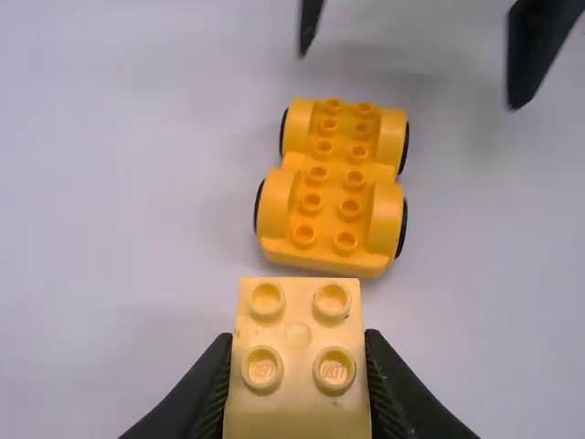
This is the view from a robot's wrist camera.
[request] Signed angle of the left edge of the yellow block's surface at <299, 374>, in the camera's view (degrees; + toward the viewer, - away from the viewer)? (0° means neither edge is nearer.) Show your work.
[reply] Normal (right, down, forward): (0.00, -0.62, -0.78)
Result: 1
